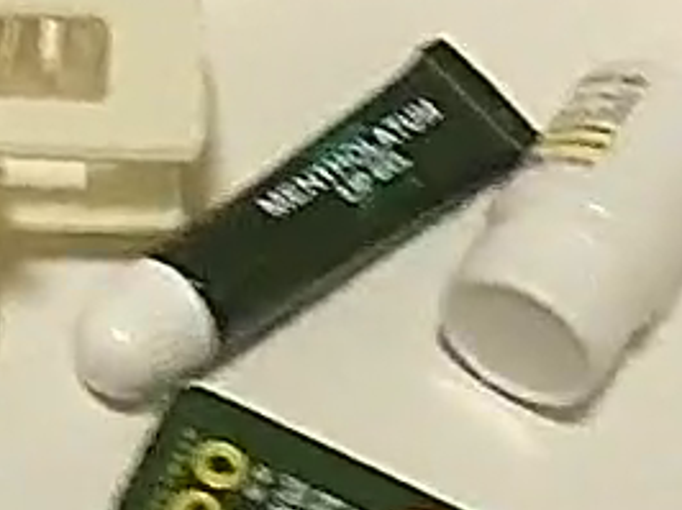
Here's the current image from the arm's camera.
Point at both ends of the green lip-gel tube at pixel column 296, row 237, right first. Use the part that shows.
column 510, row 92 and column 83, row 384
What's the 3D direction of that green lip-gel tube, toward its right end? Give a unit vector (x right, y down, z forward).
(0.68, -0.48, 0.55)
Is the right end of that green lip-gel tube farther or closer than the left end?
Farther.
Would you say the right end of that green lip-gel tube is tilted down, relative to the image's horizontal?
No.
